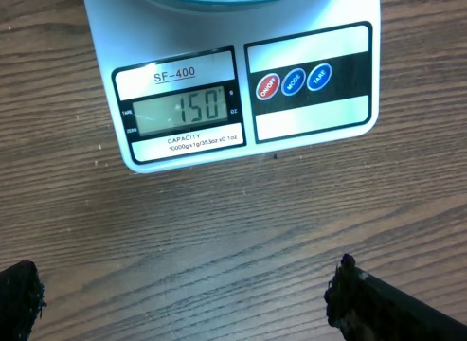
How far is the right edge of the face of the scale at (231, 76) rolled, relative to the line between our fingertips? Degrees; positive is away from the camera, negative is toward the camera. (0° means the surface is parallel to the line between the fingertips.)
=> 1
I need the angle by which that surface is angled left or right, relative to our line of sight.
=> Right by 8 degrees
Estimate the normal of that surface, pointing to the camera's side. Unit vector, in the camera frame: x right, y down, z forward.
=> [0.14, 0.31, -0.94]
